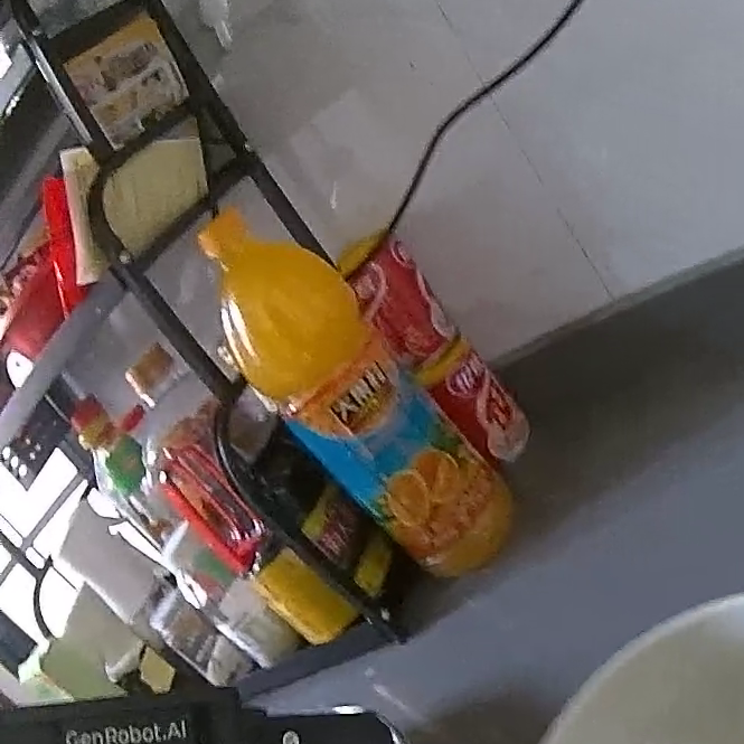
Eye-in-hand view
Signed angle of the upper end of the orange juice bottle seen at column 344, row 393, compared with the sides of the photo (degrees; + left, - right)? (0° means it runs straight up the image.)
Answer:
38
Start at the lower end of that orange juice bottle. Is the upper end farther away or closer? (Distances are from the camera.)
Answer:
closer
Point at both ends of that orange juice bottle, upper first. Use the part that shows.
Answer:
column 216, row 217 and column 488, row 561
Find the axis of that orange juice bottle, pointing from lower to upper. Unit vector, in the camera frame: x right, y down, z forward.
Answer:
(-0.63, -0.75, -0.19)
